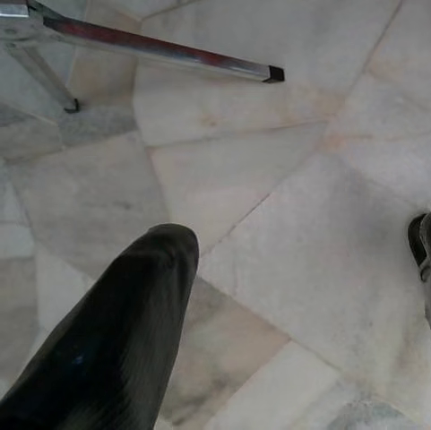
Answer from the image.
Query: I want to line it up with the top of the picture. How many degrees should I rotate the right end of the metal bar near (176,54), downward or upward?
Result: turn it 12 degrees up
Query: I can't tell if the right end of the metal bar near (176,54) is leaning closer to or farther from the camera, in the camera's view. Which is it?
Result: farther
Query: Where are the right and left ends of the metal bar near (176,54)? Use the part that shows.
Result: (284,77) and (44,25)
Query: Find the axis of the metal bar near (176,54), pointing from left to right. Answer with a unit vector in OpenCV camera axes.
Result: x=0.82, y=-0.12, z=0.56
